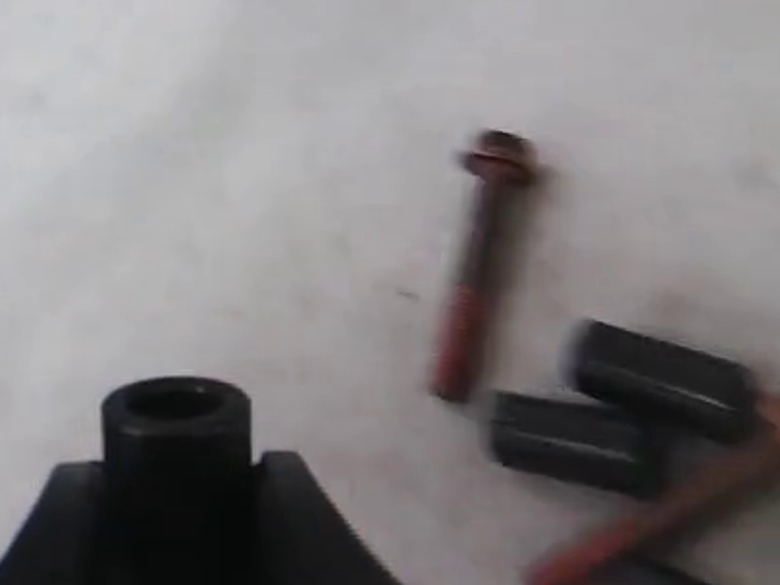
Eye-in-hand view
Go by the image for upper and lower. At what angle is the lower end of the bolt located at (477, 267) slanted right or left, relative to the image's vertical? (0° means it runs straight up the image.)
13° left
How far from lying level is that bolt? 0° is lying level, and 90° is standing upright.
1°
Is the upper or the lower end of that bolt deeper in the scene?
The upper end
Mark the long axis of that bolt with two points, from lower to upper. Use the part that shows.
(447, 400) and (509, 133)
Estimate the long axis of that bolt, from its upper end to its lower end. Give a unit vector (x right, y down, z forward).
[-0.23, 0.93, -0.27]
